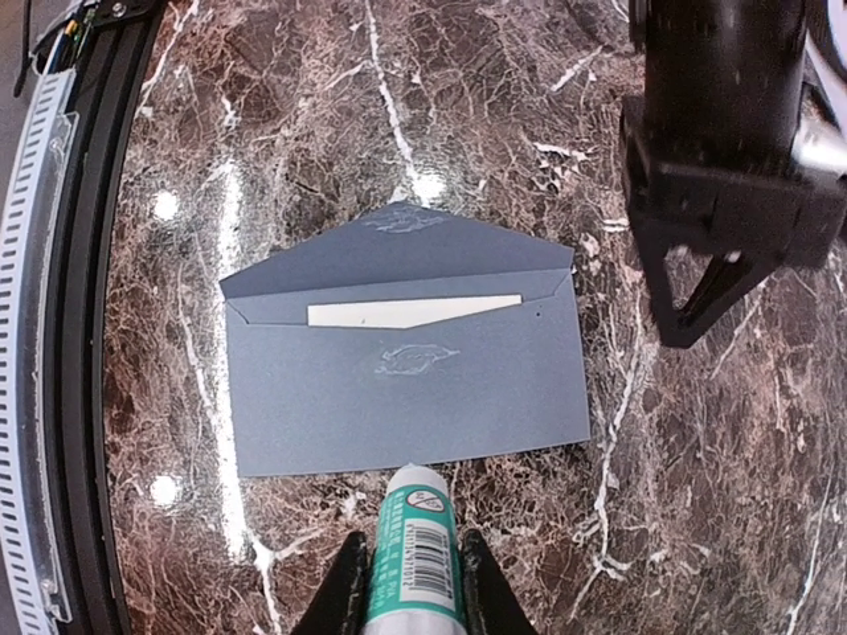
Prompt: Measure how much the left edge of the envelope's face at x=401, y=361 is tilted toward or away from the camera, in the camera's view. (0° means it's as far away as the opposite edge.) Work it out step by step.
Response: Normal (right, down, forward): [0.07, -0.14, -0.99]
Result: Toward by 1 degree

